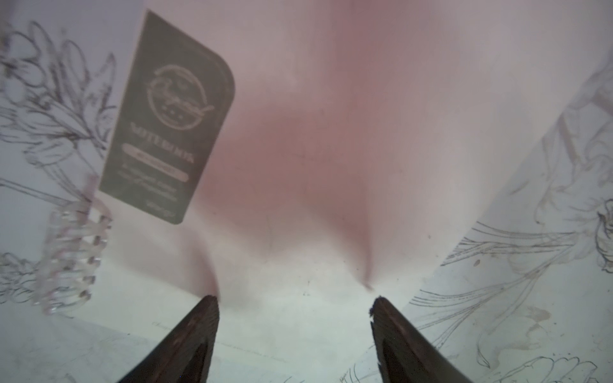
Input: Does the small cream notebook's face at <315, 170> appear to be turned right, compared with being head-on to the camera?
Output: Yes.
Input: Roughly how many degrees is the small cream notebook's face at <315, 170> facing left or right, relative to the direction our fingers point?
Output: Right by 7°.
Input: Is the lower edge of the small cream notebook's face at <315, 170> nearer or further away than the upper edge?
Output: Further away.
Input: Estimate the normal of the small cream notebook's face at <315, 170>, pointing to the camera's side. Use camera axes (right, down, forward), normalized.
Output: x=0.16, y=0.38, z=-0.91
